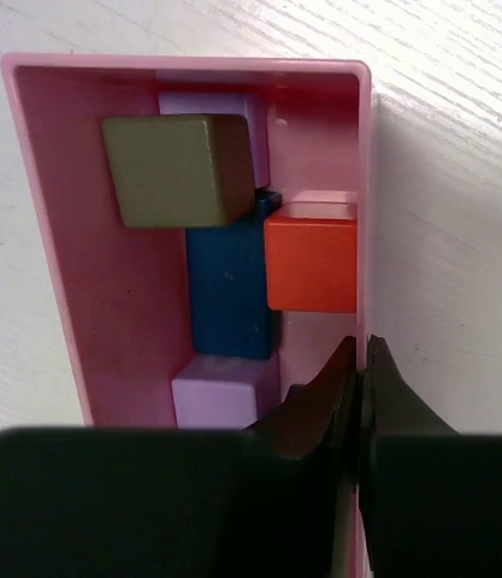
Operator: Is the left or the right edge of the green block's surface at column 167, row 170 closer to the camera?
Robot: the right edge
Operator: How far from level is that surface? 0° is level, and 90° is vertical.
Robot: 2 degrees
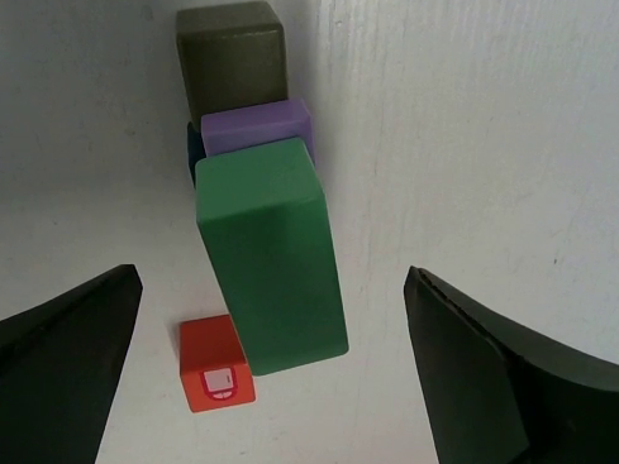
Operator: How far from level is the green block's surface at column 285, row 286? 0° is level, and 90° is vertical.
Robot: 1 degree
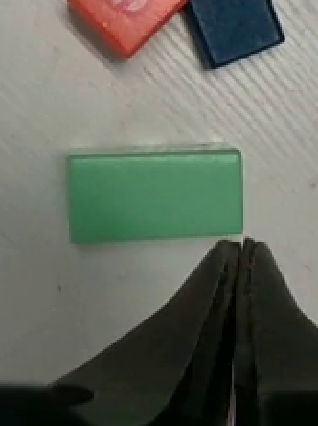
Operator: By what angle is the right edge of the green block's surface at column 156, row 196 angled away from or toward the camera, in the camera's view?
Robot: 4 degrees away from the camera
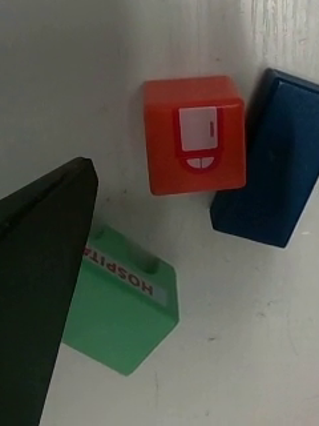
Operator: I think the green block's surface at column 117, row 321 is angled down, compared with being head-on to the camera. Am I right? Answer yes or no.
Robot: yes
